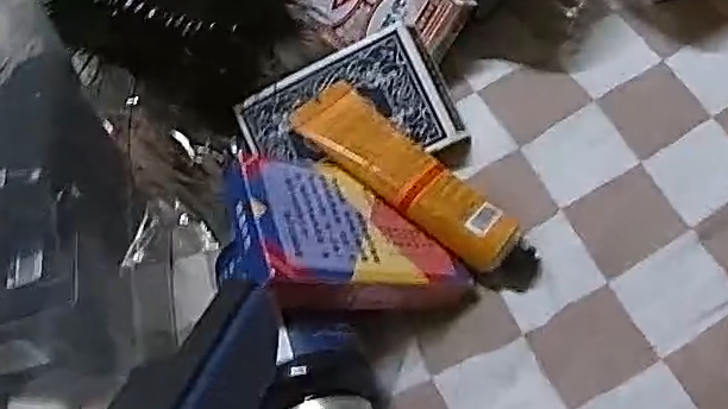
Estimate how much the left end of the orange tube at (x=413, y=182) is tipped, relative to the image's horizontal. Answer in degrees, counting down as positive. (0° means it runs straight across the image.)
-38
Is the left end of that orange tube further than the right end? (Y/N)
Y
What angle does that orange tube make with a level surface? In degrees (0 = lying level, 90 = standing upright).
20°.
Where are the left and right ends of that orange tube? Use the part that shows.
(x=307, y=97) and (x=521, y=264)
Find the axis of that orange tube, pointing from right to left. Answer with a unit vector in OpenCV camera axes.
[-0.76, -0.61, 0.21]
